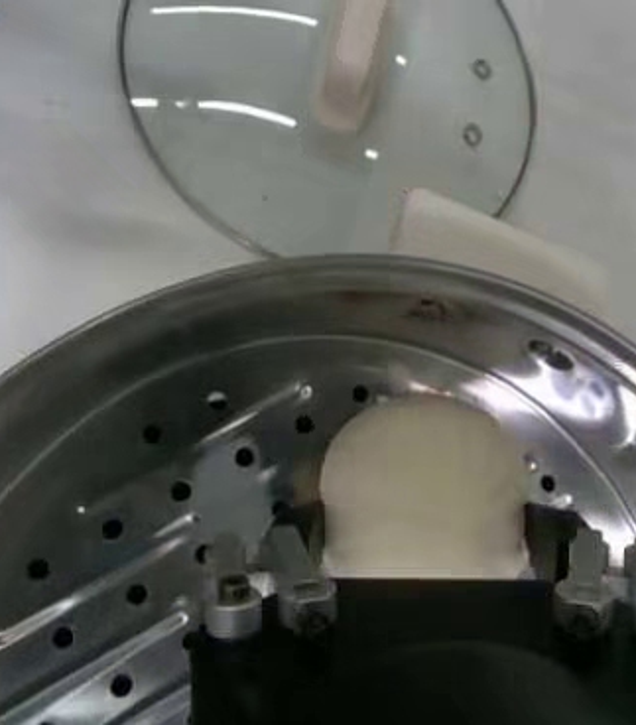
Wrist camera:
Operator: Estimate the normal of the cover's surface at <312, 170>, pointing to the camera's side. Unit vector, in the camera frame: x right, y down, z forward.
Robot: x=0.12, y=-0.19, z=-0.97
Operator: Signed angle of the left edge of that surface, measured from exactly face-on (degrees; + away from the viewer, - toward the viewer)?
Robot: -8
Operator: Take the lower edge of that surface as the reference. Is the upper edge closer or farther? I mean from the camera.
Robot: farther
